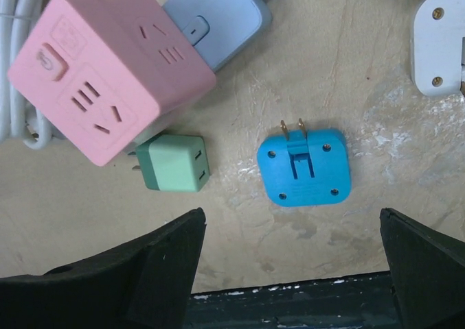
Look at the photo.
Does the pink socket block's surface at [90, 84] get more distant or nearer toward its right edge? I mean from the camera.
Nearer

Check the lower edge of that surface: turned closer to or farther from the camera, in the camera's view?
Farther

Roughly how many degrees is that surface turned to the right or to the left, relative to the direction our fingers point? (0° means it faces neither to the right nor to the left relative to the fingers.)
12° left

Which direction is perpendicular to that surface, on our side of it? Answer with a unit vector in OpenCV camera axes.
[-0.37, 0.46, -0.80]

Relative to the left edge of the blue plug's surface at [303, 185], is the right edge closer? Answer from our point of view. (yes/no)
Yes

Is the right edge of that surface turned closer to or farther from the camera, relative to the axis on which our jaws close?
Closer

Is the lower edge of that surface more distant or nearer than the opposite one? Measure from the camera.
More distant

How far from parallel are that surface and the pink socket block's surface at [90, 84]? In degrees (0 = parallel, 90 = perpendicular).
1°

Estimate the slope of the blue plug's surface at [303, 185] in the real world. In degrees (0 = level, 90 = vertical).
0°

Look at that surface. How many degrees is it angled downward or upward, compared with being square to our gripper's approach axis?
18° up

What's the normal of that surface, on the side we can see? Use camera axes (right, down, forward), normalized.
[-0.35, 0.45, -0.82]

